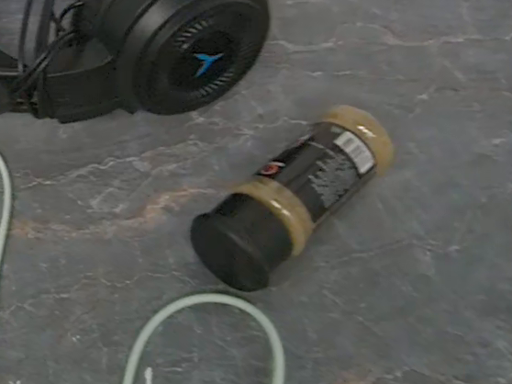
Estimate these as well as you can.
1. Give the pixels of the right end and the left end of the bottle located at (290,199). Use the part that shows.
(378,121) and (210,270)
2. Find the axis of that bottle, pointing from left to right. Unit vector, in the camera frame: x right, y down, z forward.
[0.62, -0.58, 0.53]
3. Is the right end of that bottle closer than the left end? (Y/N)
N
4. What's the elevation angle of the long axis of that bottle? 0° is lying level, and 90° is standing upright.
0 deg
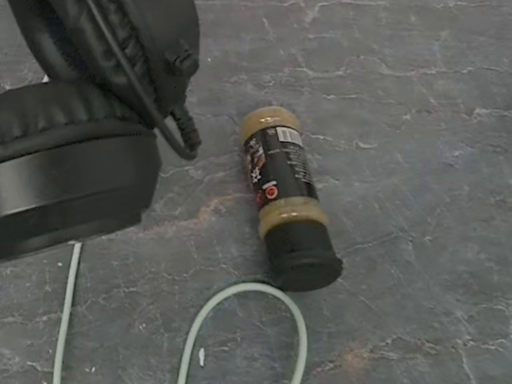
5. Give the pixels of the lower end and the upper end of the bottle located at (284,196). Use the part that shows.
(306,291) and (264,107)
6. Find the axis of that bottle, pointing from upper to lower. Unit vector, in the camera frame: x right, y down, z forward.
[0.16, 0.88, -0.46]
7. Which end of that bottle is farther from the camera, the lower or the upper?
Upper
